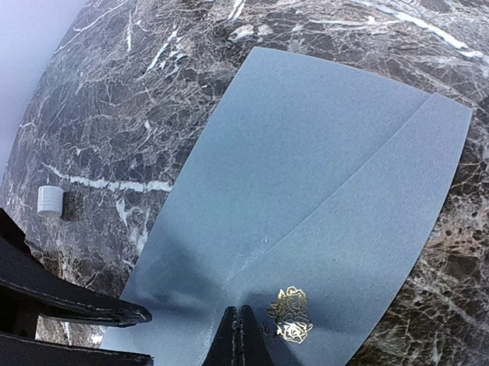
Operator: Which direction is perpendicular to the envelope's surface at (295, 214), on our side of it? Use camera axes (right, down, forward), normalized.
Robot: [-0.46, -0.24, -0.85]
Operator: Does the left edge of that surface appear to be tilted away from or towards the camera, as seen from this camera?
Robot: away
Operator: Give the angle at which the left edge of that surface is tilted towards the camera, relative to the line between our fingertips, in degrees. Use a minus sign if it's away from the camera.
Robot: -28
